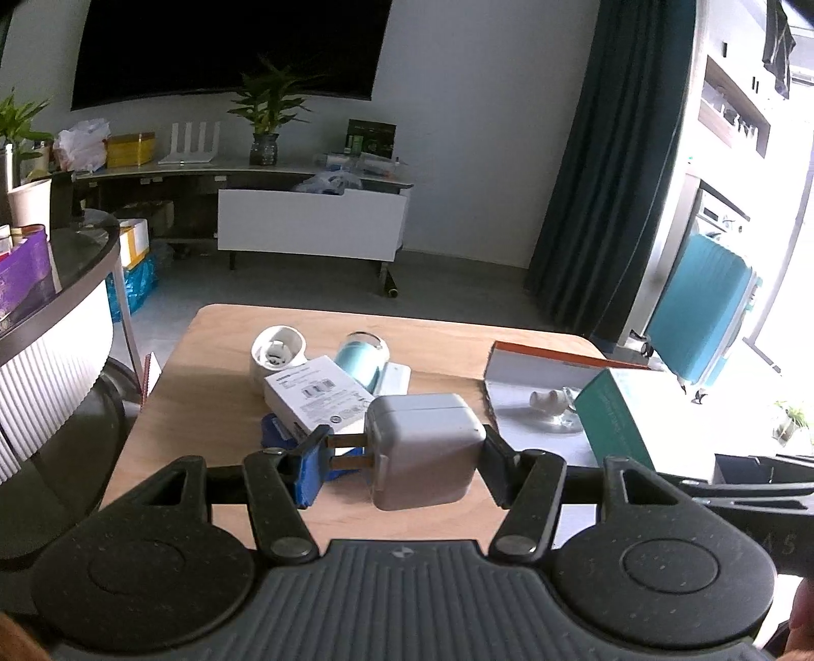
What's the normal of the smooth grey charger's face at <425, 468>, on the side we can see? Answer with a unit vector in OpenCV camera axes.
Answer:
[0.17, 0.37, -0.91]
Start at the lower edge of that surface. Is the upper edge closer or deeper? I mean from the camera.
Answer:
Closer.
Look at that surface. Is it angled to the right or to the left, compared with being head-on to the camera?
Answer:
Right.
